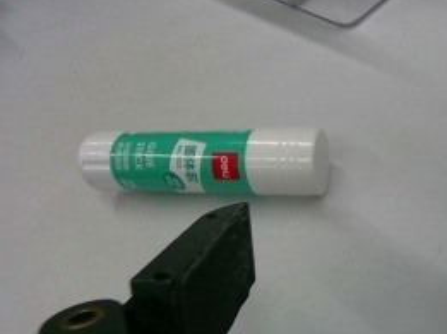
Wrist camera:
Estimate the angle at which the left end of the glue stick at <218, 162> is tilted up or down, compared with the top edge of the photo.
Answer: 0°
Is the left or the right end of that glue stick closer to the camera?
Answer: Right
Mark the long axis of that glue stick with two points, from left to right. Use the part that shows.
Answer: <80, 162> and <329, 163>
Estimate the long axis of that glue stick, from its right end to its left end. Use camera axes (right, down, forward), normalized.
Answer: [-0.88, 0.01, 0.48]
